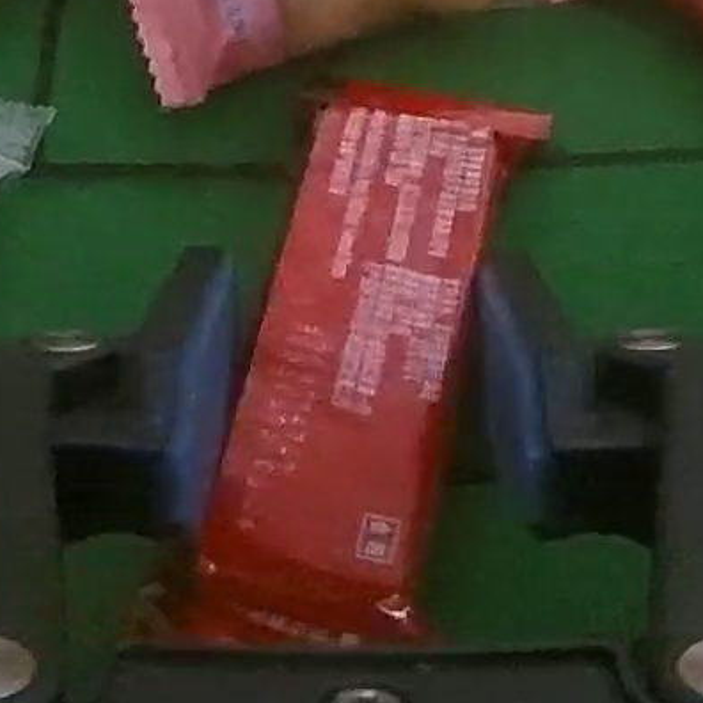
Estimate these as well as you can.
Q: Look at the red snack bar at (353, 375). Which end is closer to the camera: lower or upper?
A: lower
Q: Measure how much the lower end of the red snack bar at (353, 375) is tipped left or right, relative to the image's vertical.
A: left by 13°
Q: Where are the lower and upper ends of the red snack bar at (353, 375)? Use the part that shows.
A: (285, 661) and (418, 85)
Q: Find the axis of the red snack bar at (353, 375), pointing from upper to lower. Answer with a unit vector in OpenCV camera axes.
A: (-0.18, 0.80, -0.58)
